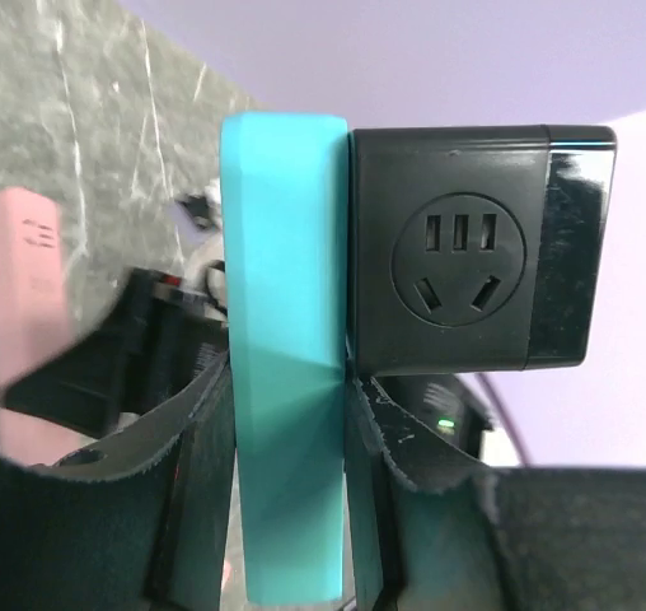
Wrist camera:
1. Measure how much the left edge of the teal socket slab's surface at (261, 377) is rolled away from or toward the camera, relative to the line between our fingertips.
2° toward the camera
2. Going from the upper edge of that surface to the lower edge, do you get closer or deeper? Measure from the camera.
Deeper
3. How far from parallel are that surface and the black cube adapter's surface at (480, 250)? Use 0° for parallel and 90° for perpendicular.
1°
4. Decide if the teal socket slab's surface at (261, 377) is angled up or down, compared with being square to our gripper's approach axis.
Up
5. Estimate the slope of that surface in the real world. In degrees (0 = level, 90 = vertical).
60°
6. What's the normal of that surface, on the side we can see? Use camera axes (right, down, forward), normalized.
(0.04, 0.24, -0.97)
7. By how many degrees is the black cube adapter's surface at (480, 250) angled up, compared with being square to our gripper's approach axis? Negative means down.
37
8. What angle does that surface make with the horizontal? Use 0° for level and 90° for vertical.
61°
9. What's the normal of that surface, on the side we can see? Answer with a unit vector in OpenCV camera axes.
(0.02, 0.23, -0.97)
